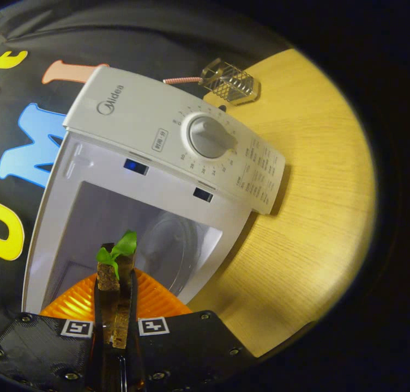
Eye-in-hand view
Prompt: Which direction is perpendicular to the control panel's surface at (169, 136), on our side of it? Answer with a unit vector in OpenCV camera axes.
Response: (0.48, 0.21, -0.85)

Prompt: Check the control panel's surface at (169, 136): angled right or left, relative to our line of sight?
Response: right

